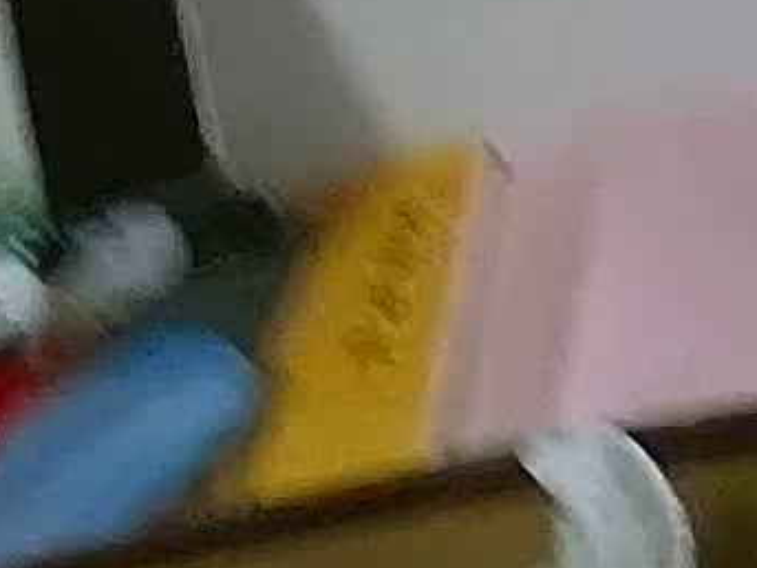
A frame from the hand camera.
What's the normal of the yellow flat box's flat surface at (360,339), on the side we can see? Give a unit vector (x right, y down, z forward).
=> (-0.37, -0.81, -0.46)
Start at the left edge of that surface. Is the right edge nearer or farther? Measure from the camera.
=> nearer
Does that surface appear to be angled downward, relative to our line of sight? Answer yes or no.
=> no
